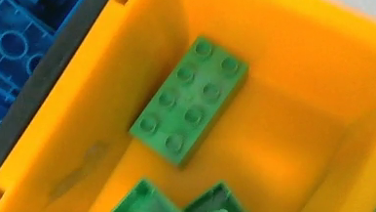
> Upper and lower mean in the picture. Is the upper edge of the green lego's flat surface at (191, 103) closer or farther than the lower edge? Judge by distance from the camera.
farther
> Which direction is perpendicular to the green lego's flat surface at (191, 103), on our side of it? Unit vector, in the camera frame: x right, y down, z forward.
(-0.07, -0.21, -0.98)
